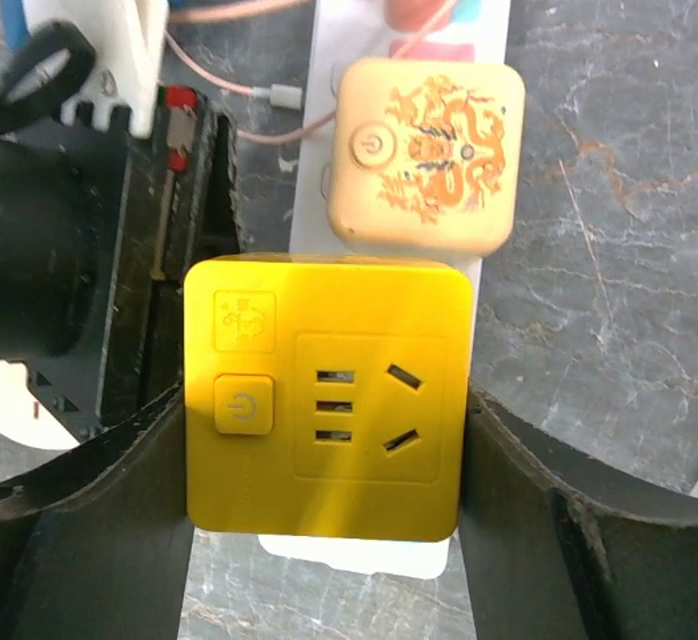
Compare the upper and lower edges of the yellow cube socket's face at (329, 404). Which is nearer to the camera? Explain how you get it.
Normal (right, down, forward): [0.01, 0.15, -0.99]
Result: the upper edge
